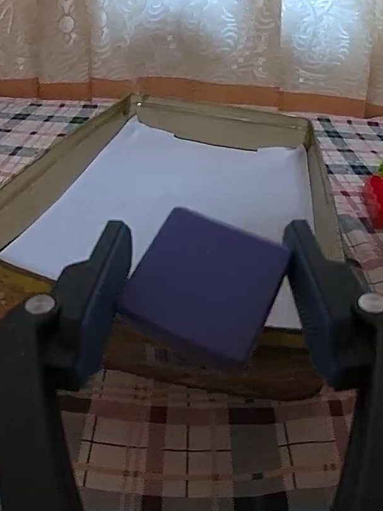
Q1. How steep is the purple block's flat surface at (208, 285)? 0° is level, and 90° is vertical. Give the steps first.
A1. Normal (right, down, forward): (-0.06, -0.42, -0.90)
Up: (0.06, -0.78, -0.63)
Result: 27°

